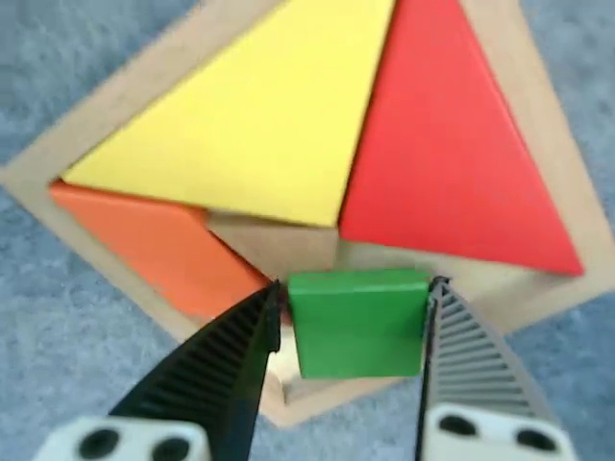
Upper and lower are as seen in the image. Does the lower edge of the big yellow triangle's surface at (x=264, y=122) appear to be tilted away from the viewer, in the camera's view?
Yes.
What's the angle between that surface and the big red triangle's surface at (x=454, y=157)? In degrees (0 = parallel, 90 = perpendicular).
1 degree.
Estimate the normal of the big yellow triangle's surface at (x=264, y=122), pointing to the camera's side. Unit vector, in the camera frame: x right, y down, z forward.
[-0.03, 0.50, -0.87]
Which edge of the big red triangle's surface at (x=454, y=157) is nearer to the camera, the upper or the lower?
Upper.
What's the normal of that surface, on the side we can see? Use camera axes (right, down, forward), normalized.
[-0.01, 0.49, -0.87]
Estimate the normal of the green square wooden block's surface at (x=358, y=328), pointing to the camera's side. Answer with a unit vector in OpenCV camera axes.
[-0.02, 0.52, -0.86]
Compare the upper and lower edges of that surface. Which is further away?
Lower.
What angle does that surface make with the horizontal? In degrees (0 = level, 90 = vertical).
0 degrees.
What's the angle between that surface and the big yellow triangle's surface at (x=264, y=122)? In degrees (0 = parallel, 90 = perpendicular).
1 degree.
